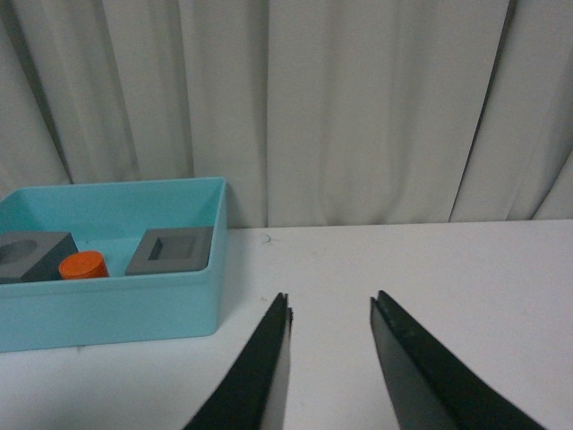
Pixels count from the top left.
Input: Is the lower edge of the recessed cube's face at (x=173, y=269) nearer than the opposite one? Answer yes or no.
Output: yes
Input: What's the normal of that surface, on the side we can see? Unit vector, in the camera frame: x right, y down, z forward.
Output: x=-0.01, y=-0.87, z=-0.50
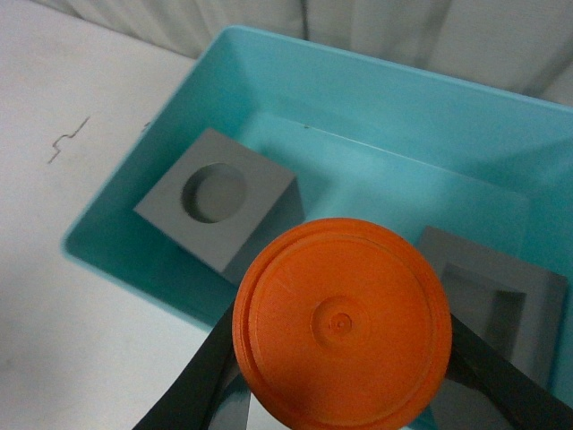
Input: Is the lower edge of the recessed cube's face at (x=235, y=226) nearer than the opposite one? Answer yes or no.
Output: yes
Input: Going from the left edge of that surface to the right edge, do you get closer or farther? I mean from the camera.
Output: closer
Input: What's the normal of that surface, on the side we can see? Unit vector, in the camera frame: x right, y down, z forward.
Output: x=-0.09, y=-0.44, z=-0.90
